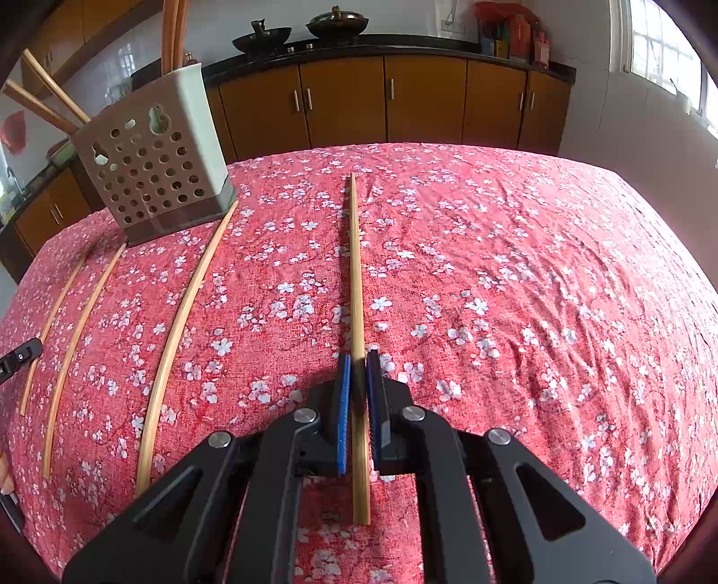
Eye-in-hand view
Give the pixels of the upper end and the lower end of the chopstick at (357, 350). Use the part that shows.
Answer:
(353, 172) and (362, 525)
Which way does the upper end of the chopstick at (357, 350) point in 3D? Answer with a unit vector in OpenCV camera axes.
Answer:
(-0.02, -0.76, 0.64)
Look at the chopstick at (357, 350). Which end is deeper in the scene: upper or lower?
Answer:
upper
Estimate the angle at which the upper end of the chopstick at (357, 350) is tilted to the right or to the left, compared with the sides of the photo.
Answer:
left by 1°
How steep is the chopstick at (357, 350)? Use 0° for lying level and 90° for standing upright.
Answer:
0°
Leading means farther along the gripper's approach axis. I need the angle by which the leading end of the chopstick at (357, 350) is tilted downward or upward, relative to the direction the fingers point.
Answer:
up by 35°
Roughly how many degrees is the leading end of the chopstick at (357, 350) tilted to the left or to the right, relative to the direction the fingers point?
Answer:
left by 2°
